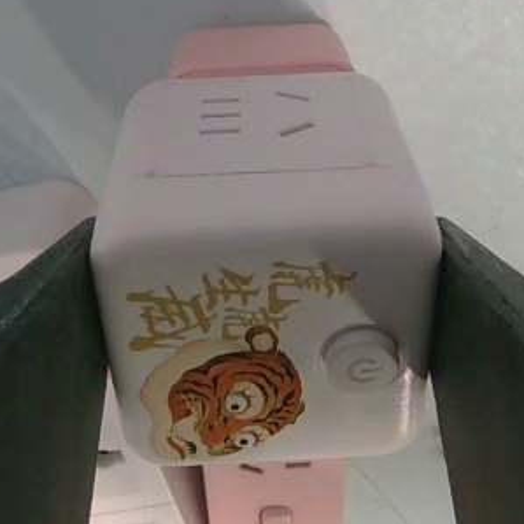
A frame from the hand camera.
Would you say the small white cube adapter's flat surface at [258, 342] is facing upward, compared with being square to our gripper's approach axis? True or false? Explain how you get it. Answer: Normal (right, down, forward): x=0.02, y=0.57, z=-0.82
Fingers: x=0.01, y=-0.86, z=0.51
Result: true
